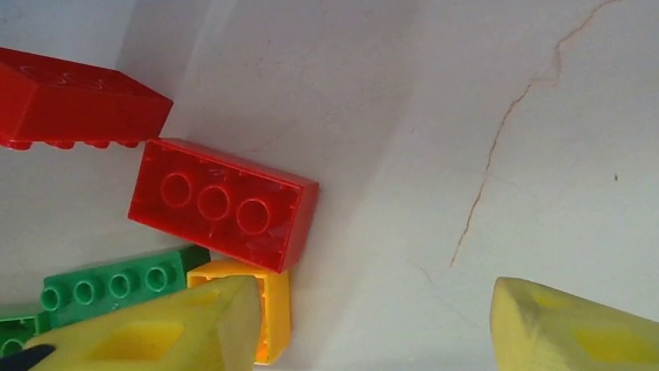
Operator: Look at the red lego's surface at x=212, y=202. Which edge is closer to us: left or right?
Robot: Right.
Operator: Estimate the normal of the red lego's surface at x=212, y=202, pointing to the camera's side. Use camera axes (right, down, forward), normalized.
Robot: [-0.22, 0.04, -0.98]
